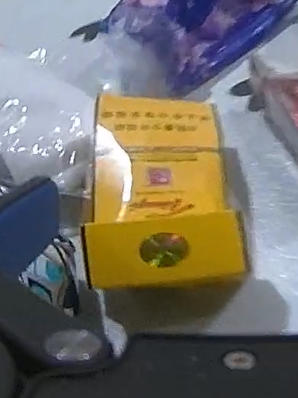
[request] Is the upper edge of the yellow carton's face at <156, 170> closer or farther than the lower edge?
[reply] farther
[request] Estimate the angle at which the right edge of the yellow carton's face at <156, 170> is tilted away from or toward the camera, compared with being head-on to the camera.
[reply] 0 degrees
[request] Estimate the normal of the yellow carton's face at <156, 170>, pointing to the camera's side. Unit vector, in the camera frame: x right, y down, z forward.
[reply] [-0.01, -0.73, -0.68]
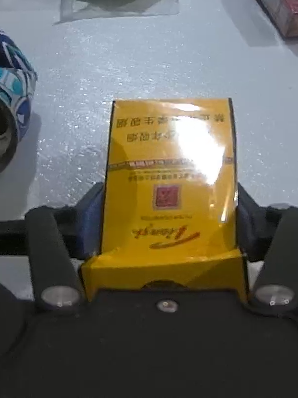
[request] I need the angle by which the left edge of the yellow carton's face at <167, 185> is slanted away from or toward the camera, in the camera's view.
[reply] away by 7 degrees
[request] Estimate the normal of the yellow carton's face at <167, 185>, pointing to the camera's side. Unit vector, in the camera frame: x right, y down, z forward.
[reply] [-0.16, -0.43, -0.89]
